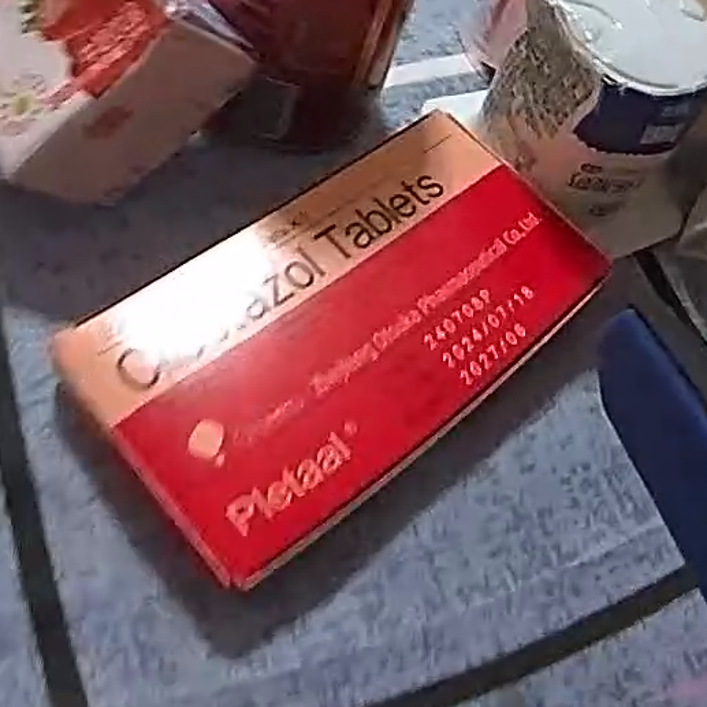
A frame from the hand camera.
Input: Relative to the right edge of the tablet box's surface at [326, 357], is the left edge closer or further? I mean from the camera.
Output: closer
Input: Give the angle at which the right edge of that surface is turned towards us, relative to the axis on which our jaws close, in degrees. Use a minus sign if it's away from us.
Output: -5
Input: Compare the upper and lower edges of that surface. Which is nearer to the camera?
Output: lower
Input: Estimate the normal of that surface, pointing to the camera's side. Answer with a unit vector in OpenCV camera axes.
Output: (0.20, -0.42, -0.88)
